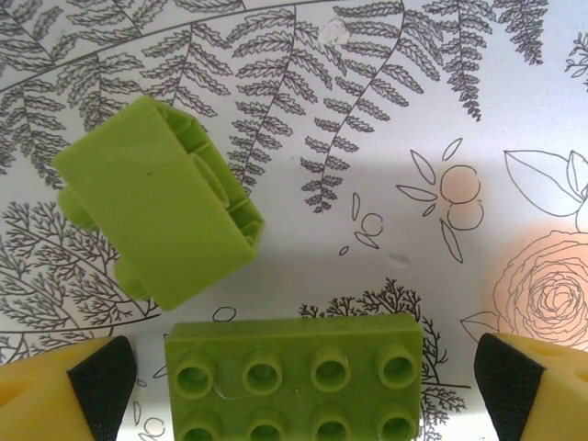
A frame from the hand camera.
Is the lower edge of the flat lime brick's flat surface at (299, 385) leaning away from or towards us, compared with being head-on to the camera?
away
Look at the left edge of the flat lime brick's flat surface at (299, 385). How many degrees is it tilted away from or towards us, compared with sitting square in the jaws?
2 deg towards
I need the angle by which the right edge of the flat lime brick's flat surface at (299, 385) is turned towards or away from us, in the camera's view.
3 deg away
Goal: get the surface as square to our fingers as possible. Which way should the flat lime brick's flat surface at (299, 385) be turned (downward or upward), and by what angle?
turn it 17 deg down
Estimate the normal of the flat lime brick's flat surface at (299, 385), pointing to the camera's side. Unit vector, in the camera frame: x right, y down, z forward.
x=0.02, y=0.15, z=-0.99
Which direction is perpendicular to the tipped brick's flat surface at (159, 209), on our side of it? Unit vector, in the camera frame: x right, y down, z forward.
x=0.02, y=0.17, z=-0.99
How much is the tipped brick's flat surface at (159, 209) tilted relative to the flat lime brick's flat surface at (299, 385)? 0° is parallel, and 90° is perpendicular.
1 deg
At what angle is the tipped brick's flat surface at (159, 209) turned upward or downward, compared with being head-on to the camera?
8 deg down
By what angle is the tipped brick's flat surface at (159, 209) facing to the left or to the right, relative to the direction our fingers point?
3 deg right
